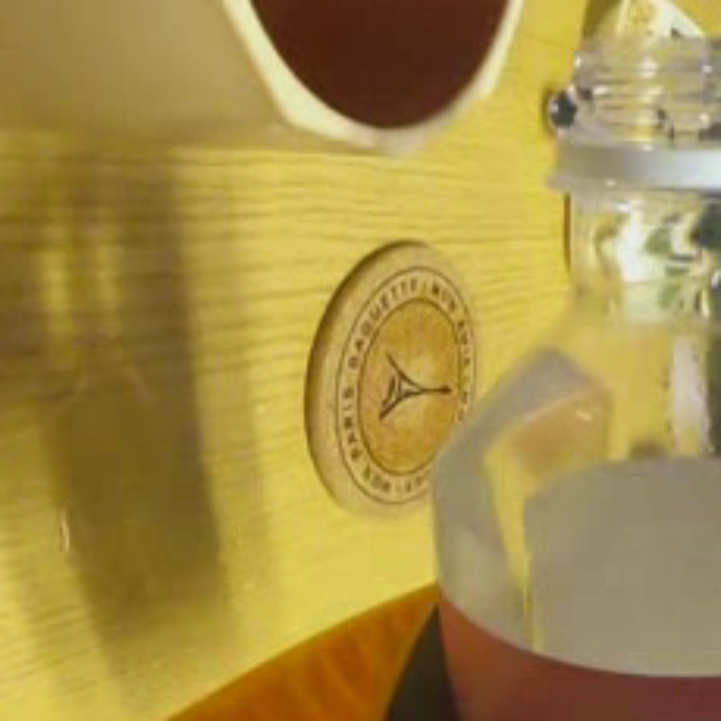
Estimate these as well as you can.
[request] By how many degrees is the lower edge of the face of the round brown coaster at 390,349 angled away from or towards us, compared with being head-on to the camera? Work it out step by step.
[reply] Normal (right, down, forward): (0.77, 0.06, -0.63)
Result: 5 degrees away from us
